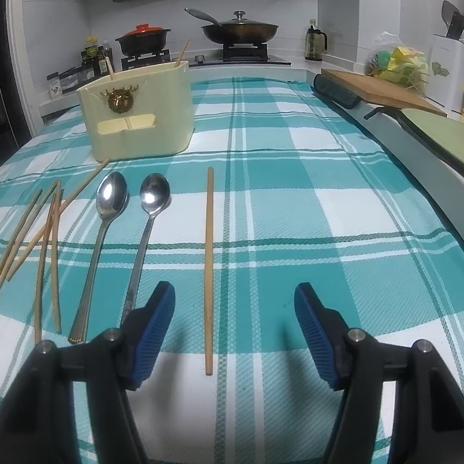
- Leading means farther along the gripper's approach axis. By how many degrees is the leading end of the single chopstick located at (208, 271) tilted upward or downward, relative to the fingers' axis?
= up by 27°
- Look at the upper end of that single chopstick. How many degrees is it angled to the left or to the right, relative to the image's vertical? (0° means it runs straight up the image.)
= right by 1°
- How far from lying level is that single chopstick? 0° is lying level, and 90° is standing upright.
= 1°
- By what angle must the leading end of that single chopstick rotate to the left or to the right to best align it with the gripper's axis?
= turn it right by 4°
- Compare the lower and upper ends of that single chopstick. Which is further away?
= upper
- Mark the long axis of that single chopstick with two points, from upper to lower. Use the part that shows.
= (211, 167) and (209, 375)
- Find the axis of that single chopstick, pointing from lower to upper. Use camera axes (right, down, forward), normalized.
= x=-0.05, y=-0.70, z=0.71
